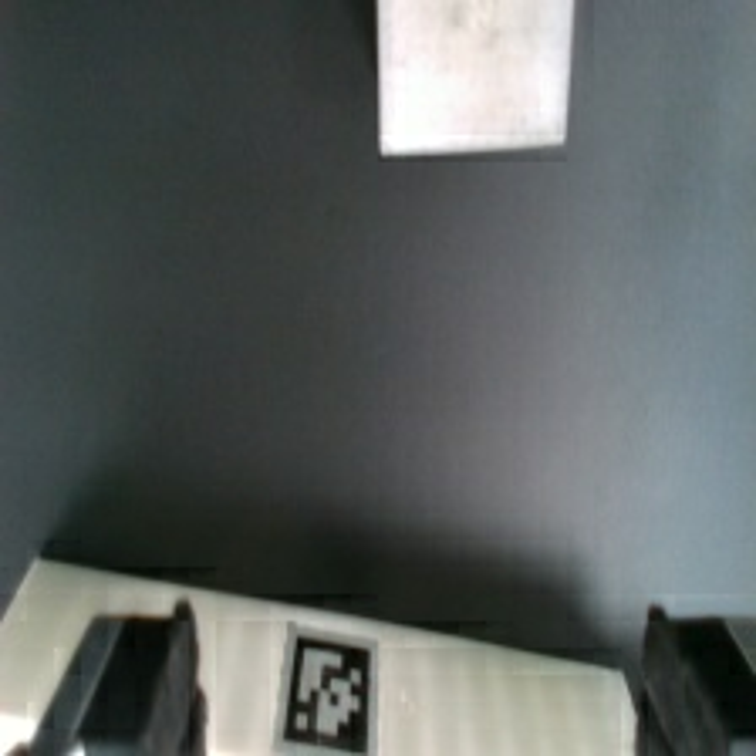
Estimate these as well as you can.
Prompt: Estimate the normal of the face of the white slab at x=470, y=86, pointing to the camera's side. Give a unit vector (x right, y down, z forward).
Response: [-0.02, 0.39, -0.92]

